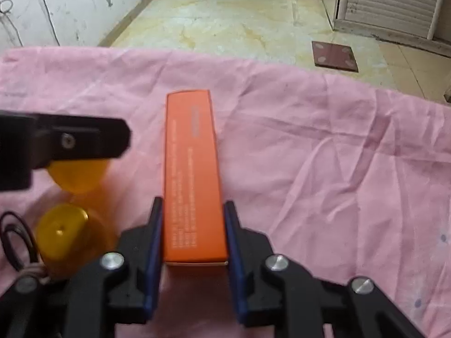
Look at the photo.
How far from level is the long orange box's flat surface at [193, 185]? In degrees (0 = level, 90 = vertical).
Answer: 1 deg
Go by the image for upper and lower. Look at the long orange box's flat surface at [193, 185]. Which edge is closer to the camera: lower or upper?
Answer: the lower edge
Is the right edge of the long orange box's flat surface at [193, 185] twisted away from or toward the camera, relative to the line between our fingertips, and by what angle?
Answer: 6 deg toward the camera
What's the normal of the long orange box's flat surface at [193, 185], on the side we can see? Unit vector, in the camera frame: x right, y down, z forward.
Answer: (-0.01, -0.55, -0.83)
